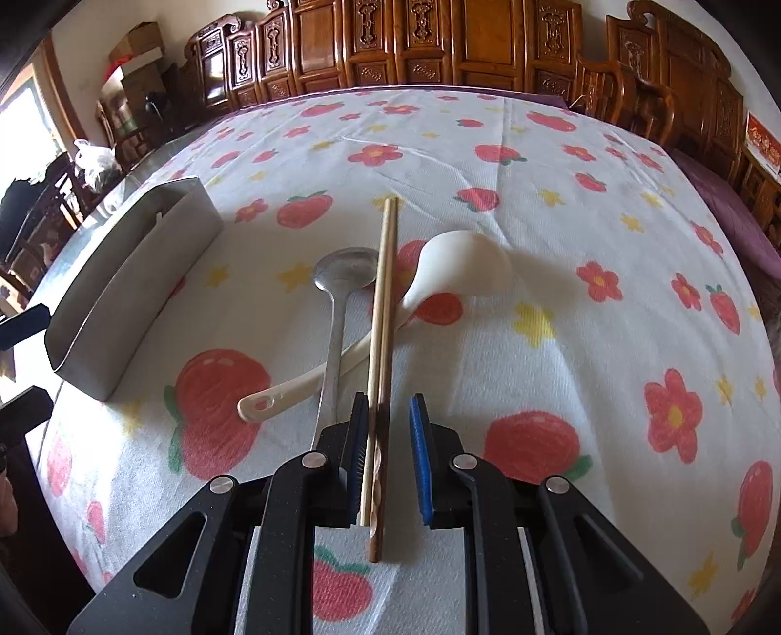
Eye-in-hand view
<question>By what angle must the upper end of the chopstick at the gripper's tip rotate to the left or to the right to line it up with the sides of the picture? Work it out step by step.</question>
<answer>Ends: upper (390, 197); lower (372, 526)
Result: turn it 3° left</answer>
